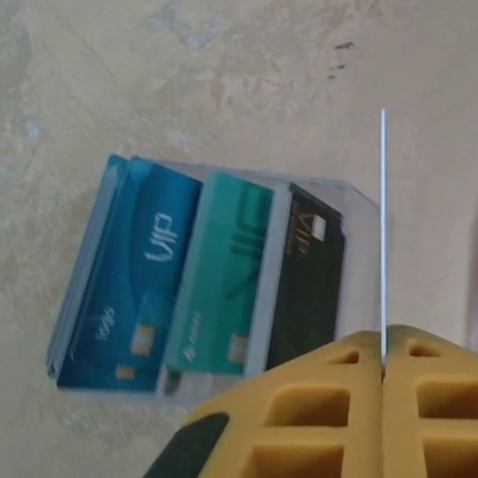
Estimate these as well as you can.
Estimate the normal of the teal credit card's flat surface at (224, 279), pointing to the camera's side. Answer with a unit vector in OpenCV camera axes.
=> [0.51, -0.12, -0.85]
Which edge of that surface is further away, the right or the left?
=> Right.
